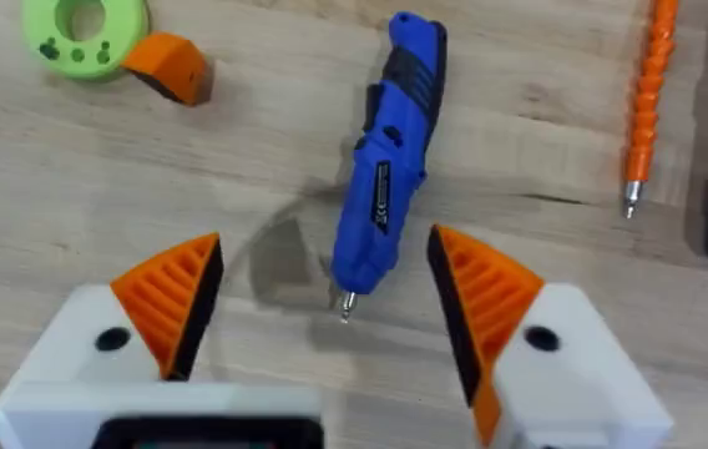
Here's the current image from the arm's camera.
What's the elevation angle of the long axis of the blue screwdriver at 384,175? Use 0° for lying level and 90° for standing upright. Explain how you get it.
Ends: upper 427,16; lower 345,321
Axis, lower to upper (right, down, forward): (0.26, -0.97, 0.03)
Up: (0.09, 0.04, -1.00)
Result: 3 degrees
